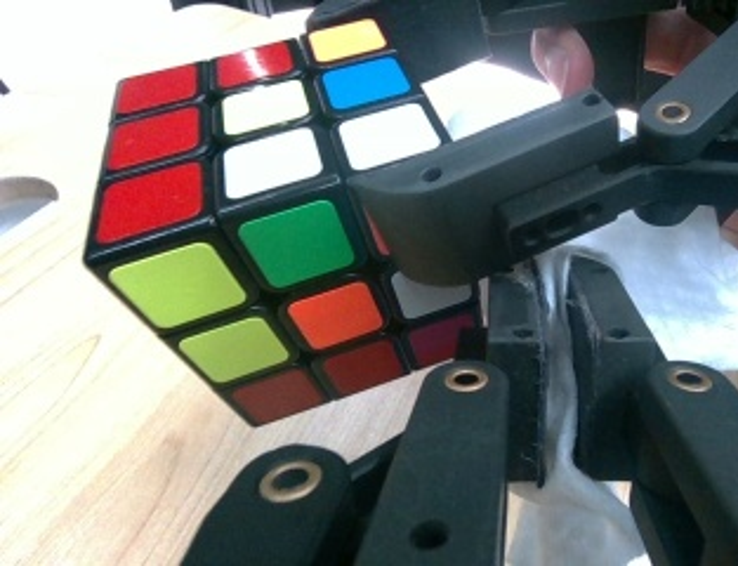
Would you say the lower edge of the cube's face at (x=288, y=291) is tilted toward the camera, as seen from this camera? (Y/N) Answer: N
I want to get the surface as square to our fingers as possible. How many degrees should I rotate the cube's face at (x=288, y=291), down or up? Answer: turn it 29° up
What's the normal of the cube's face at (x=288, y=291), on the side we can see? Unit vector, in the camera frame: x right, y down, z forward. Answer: (0.20, 0.68, -0.71)
